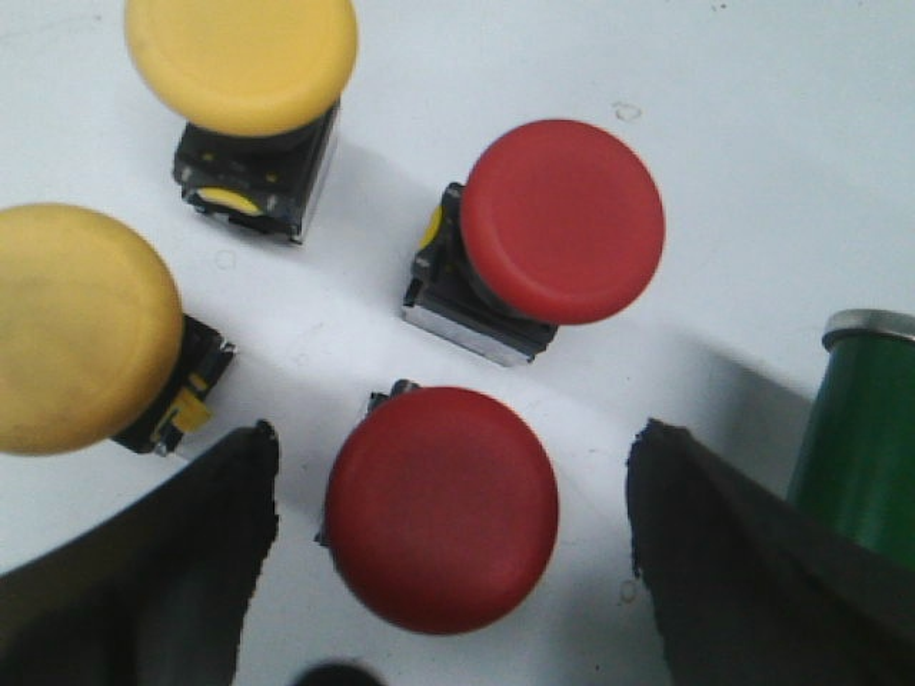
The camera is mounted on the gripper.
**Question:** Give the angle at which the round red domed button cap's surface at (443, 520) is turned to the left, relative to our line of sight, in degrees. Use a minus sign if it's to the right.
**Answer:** -10

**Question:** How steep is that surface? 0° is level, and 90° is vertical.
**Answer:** 1°

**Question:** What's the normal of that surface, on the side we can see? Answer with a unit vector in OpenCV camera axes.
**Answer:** (0.20, -0.15, -0.97)

